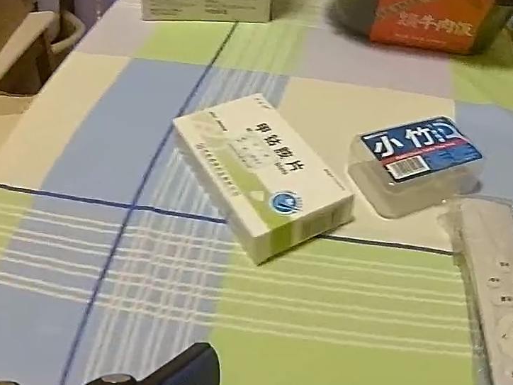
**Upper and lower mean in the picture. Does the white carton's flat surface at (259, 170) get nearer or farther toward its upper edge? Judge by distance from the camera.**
farther

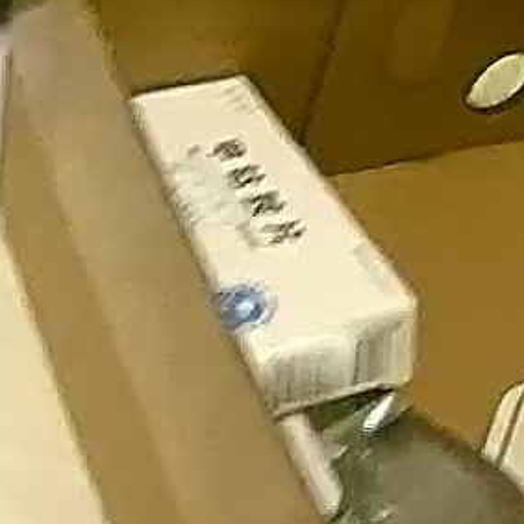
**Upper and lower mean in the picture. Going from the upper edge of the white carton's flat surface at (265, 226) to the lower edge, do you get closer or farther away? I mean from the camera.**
closer

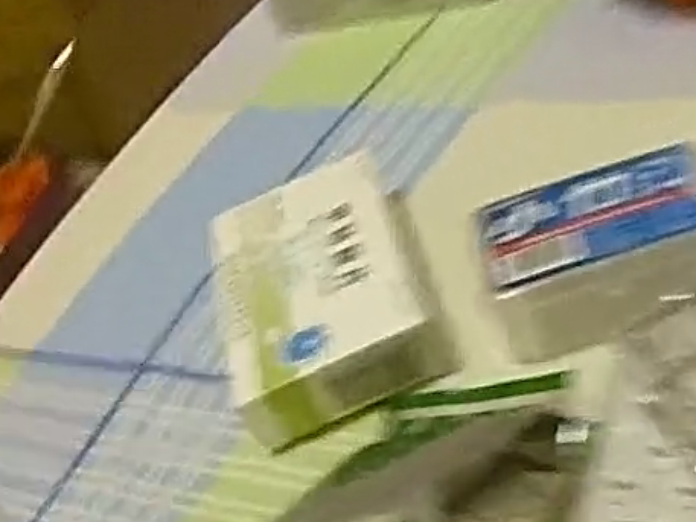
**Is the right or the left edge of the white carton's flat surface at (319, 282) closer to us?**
right

